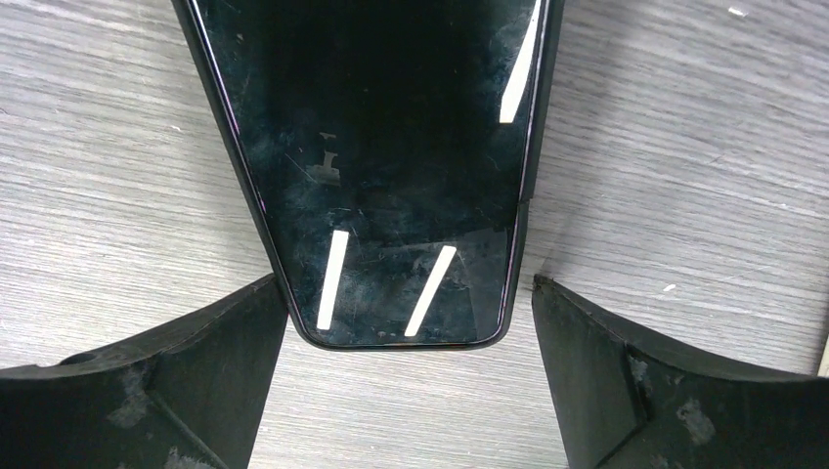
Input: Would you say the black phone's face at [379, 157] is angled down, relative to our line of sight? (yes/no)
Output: Yes.
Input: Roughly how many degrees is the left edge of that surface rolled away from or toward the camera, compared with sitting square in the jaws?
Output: 0 deg.
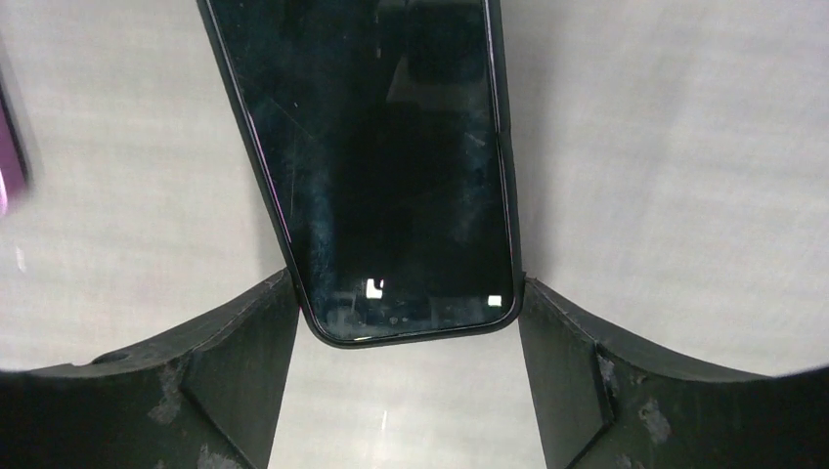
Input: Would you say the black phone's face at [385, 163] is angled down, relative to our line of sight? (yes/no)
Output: Yes.
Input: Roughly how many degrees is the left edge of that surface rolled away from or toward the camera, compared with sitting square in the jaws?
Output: Away from the camera by 1 deg.
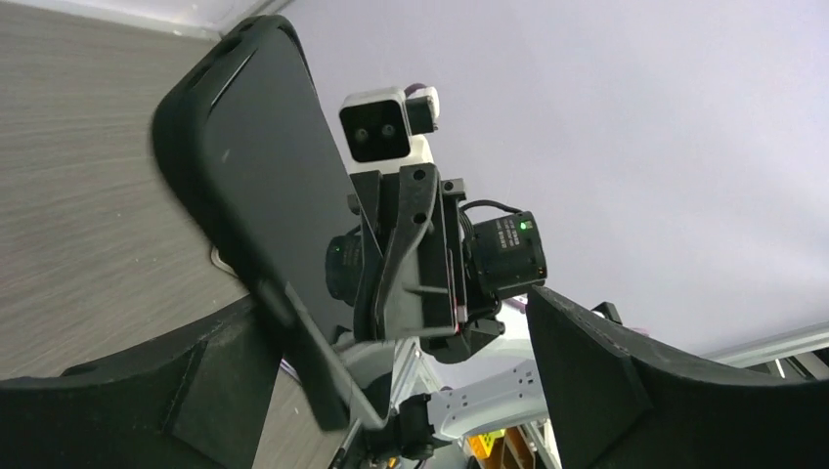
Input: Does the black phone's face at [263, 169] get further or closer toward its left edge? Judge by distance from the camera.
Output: Closer.
